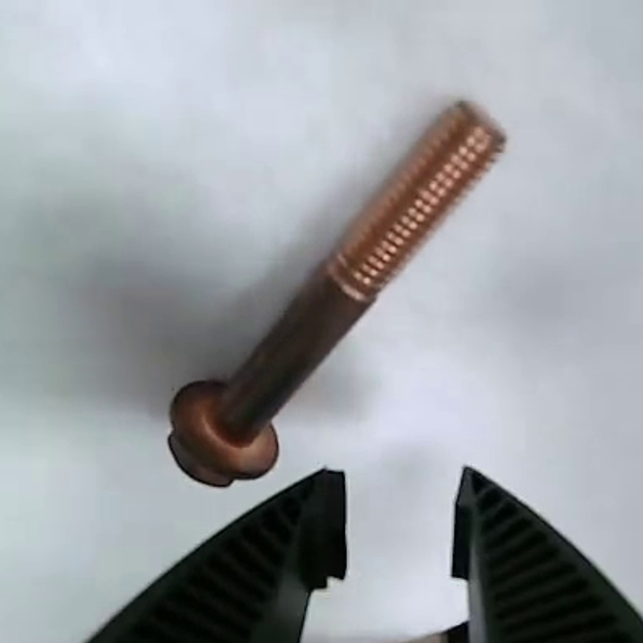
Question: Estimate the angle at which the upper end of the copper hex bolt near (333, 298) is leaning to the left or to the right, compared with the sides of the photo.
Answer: 40 degrees right

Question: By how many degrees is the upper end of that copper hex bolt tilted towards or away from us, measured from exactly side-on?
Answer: 28 degrees towards

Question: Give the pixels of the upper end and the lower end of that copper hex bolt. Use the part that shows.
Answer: (484, 114) and (186, 474)

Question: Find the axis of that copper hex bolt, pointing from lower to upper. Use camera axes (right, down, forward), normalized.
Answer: [0.57, -0.68, -0.47]

